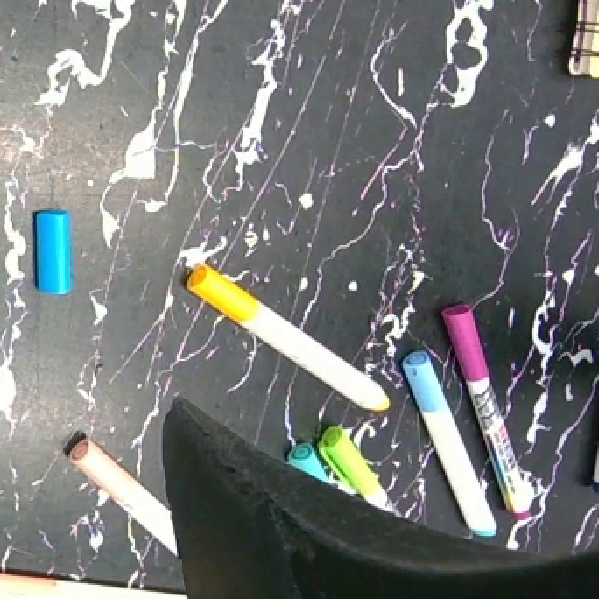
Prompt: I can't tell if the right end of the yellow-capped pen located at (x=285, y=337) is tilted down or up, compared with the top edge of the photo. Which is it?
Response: down

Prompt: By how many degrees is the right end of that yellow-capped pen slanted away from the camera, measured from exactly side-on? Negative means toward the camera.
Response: 41

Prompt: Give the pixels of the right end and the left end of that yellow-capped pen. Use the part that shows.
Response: (x=387, y=407) and (x=191, y=272)

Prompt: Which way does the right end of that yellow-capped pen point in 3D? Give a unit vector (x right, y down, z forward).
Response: (0.61, 0.47, 0.63)

